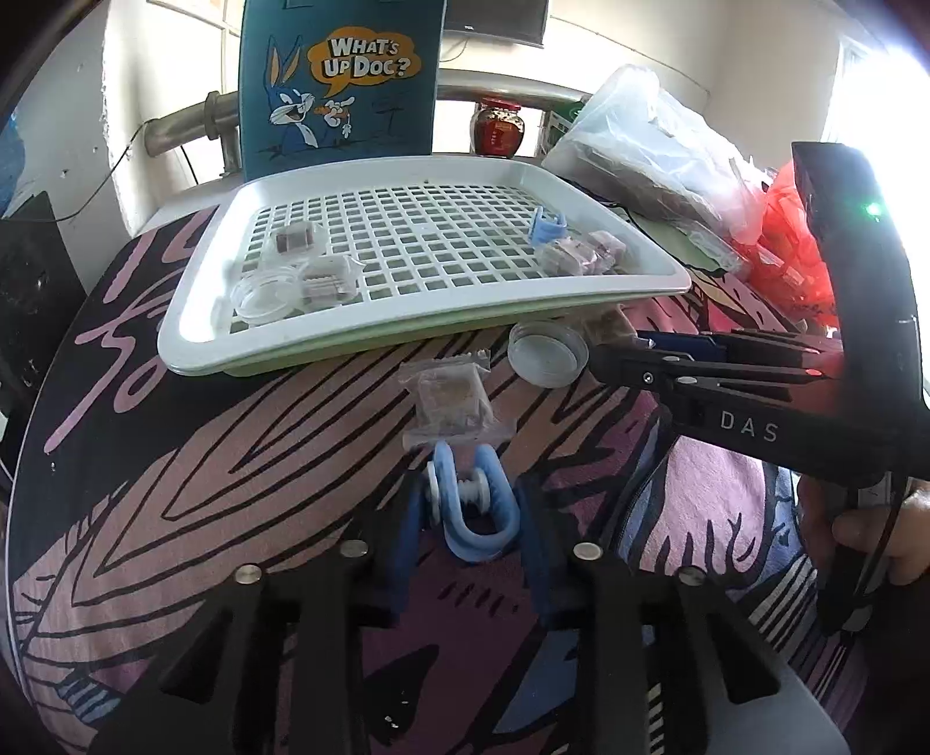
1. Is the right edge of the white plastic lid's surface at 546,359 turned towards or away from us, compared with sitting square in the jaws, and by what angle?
away by 6 deg
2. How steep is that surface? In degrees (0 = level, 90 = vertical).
2 deg
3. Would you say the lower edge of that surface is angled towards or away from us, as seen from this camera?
towards
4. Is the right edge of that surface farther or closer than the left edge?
farther
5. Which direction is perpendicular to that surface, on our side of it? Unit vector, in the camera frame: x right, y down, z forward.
[0.12, -0.64, -0.76]
